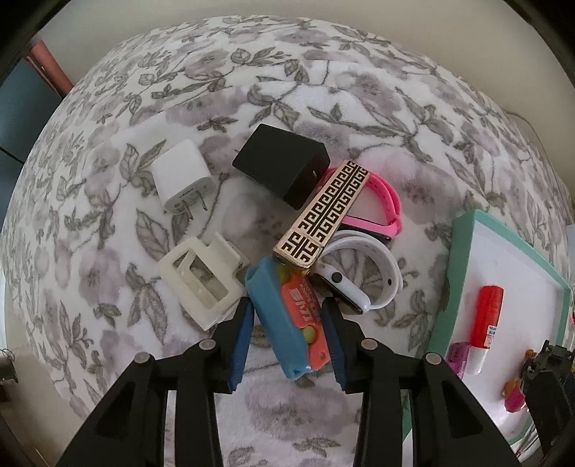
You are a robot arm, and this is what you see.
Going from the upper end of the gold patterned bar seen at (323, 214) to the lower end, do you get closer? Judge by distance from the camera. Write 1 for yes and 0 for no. 1
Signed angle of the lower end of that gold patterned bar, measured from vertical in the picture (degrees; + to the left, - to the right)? 34
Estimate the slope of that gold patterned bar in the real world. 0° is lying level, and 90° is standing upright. 9°.
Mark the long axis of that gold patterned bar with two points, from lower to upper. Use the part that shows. (288, 265) and (357, 163)
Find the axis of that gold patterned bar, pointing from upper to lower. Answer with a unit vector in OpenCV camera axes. x=-0.56, y=0.76, z=-0.34
